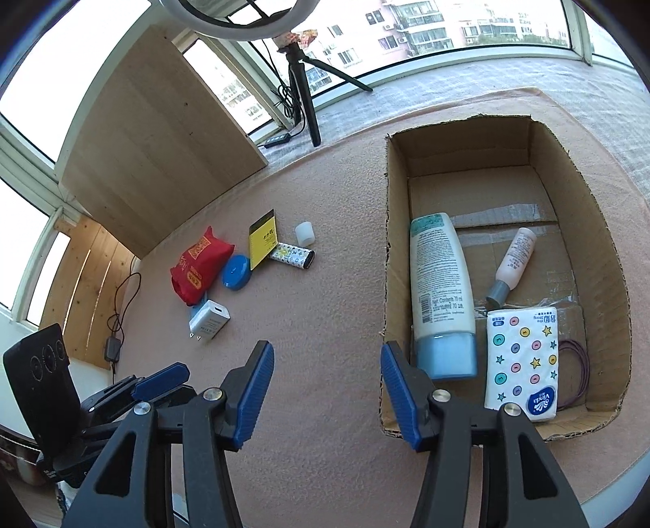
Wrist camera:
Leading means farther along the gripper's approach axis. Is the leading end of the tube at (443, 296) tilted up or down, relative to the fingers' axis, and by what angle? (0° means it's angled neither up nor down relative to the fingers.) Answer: 47 degrees up.
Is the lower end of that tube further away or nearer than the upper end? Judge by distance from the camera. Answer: Nearer.
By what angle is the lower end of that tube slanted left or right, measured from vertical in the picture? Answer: 5 degrees right.
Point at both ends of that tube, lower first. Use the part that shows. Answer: (446, 379) and (431, 214)
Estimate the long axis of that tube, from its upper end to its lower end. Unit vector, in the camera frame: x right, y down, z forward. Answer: (-0.12, 0.84, -0.53)
